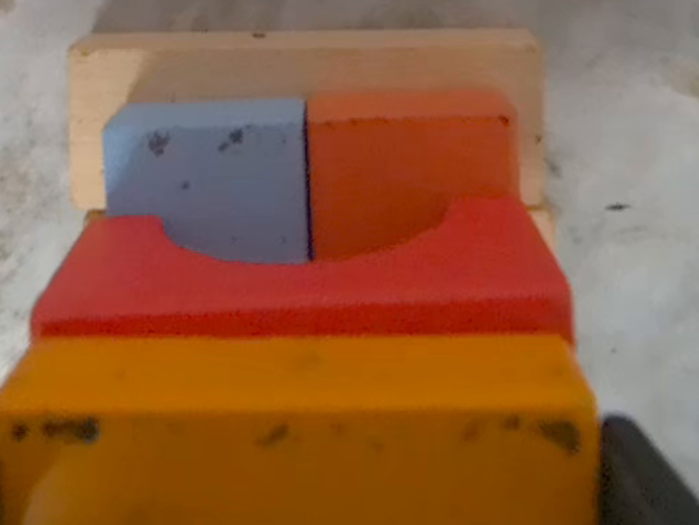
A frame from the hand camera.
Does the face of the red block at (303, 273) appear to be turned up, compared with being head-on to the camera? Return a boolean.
true

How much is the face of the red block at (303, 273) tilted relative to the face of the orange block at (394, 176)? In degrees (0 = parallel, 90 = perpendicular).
86 degrees

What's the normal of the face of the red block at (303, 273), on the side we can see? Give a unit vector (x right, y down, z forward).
(-0.05, -0.92, -0.38)

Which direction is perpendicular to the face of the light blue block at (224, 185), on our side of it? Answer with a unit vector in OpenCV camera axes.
(0.02, 0.33, -0.94)

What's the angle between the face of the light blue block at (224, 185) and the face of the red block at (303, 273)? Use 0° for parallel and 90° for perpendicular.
87 degrees

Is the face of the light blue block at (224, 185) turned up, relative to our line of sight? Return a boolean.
false

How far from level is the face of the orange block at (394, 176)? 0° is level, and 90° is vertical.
4 degrees

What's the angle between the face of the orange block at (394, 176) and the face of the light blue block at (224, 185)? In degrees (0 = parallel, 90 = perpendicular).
3 degrees

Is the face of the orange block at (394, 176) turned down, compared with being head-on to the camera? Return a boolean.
true

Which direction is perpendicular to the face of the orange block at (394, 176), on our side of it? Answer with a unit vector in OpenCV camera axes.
(-0.03, 0.32, -0.95)

